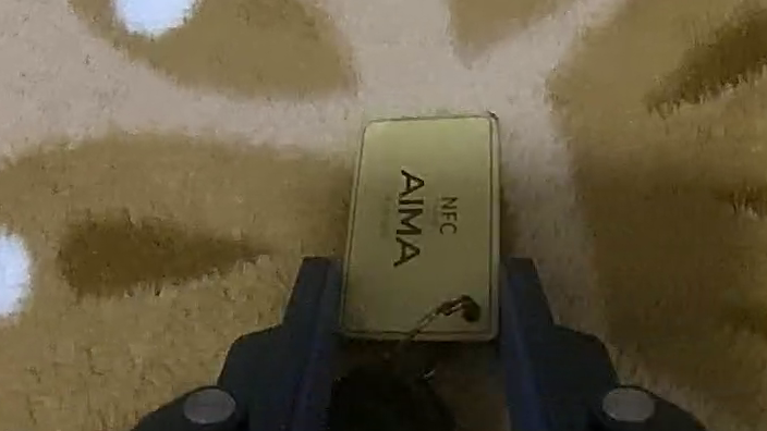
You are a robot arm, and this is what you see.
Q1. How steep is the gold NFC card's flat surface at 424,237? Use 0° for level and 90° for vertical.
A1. 1 degree

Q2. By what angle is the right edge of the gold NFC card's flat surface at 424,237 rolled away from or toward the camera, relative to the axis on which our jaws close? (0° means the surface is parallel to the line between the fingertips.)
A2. Toward by 4 degrees

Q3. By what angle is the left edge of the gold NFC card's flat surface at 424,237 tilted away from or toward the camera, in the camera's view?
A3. Away by 3 degrees

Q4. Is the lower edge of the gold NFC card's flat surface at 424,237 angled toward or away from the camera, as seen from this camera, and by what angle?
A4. Toward by 20 degrees

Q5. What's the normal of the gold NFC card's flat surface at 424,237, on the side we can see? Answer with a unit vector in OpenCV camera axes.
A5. x=-0.11, y=-0.37, z=-0.92

